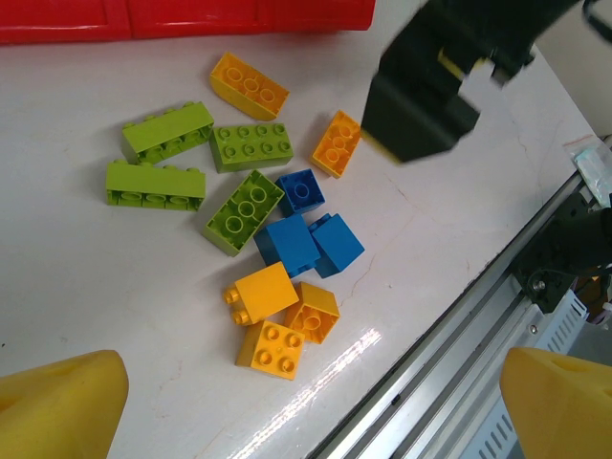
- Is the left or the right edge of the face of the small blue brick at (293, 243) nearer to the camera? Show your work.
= Normal (right, down, forward): [0.39, -0.28, -0.88]
Result: the left edge
